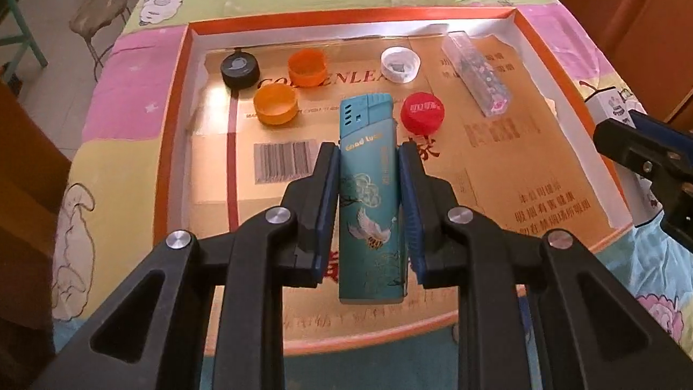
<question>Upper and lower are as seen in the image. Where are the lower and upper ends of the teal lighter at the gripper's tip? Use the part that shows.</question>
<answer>(378, 303) and (361, 94)</answer>
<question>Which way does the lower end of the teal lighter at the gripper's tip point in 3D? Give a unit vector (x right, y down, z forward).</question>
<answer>x=0.04, y=0.97, z=-0.25</answer>
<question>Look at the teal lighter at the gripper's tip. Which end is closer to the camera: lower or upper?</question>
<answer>the lower end</answer>
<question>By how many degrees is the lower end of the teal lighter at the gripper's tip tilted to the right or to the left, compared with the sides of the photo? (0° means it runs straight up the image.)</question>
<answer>5° to the right</answer>
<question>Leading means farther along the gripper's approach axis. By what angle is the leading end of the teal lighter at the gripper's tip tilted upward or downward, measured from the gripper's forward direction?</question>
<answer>38° upward</answer>
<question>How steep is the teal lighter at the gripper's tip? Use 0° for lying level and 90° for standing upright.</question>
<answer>8°</answer>
